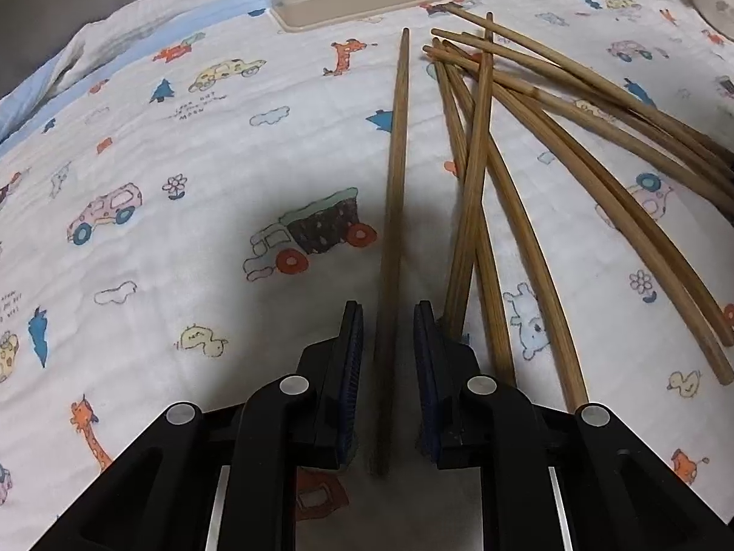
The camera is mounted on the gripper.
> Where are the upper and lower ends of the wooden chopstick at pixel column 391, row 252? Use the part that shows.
column 404, row 28 and column 378, row 476
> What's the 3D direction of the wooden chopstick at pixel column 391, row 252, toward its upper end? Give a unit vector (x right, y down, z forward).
[0.08, -0.92, 0.39]
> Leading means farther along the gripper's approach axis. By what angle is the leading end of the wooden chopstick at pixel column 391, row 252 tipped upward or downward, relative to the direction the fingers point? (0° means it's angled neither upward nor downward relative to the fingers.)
up by 43 degrees
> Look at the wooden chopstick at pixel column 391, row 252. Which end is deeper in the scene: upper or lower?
upper
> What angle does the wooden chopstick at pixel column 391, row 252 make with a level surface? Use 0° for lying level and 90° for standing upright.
0 degrees
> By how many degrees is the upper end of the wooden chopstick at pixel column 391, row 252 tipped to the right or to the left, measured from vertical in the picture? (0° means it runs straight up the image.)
right by 3 degrees
